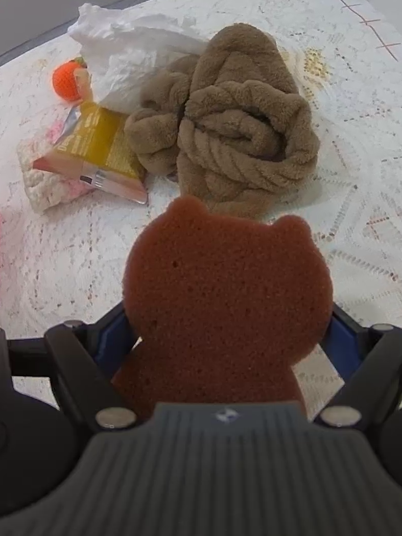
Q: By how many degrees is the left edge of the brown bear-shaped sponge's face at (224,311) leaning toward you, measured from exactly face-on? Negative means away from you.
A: 0
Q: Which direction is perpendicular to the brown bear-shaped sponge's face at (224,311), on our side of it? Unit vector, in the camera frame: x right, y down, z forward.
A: [-0.06, -0.11, -0.99]
